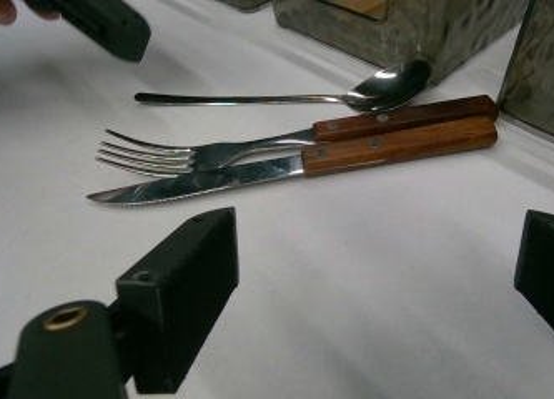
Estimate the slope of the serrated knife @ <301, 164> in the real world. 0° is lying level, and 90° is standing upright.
2 degrees.

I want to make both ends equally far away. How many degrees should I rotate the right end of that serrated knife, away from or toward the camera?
Turn it away from the camera by 5 degrees.

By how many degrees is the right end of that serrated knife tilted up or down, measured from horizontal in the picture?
Up by 11 degrees.

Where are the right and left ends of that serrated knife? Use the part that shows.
<496, 128> and <89, 204>

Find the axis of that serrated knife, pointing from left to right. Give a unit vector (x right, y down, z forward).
(0.97, -0.19, -0.15)

